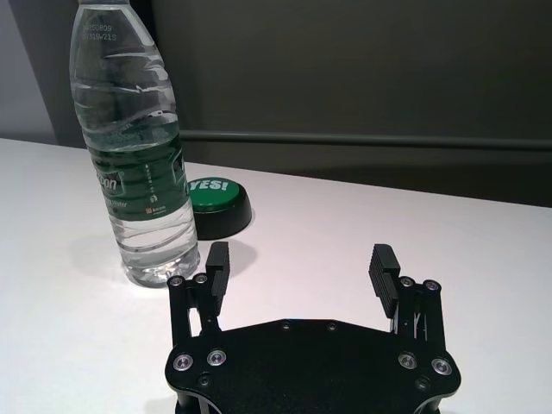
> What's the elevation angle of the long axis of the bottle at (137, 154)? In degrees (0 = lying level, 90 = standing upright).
89°
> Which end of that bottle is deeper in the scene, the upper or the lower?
The lower end
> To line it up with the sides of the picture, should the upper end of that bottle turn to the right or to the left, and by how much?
Turn it 12° to the right
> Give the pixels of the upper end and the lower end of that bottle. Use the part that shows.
(104, 0) and (165, 285)
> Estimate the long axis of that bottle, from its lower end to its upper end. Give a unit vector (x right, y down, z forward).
x=0.00, y=-0.87, z=-0.49
